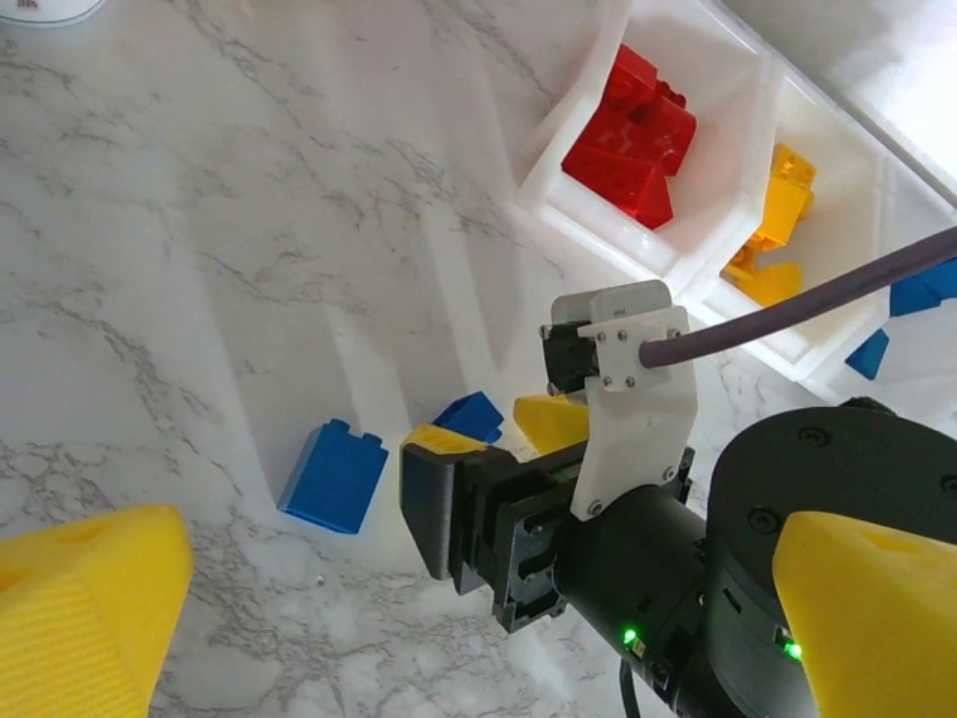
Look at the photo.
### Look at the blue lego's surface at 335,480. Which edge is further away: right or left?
Right.

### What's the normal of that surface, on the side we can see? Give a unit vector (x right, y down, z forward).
(0.43, -0.23, -0.87)

